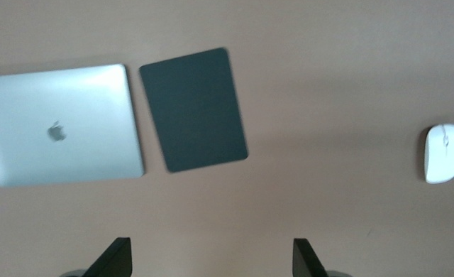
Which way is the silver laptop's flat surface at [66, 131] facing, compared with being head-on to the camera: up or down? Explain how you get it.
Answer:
Normal (right, down, forward): [-0.03, 0.25, -0.97]
Result: Down.
